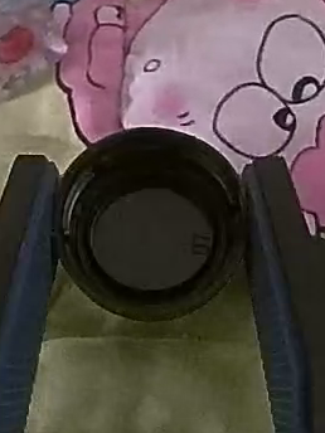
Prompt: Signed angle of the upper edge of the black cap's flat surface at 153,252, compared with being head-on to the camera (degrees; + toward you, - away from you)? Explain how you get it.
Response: Normal (right, down, forward): [-0.13, 0.02, -0.99]
Result: 4

